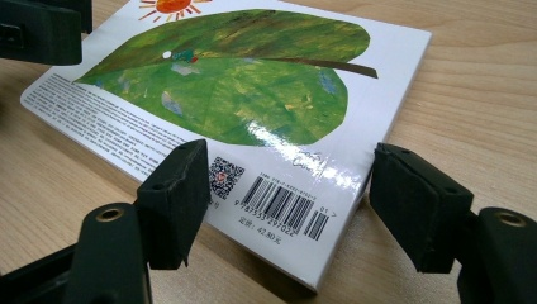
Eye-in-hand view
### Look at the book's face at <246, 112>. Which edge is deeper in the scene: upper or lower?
the upper edge

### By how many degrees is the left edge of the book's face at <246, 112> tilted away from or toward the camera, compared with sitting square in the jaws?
9° away from the camera

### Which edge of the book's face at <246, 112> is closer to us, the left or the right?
the right edge

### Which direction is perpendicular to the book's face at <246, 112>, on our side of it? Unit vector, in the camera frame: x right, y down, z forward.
[-0.14, -0.48, -0.86]

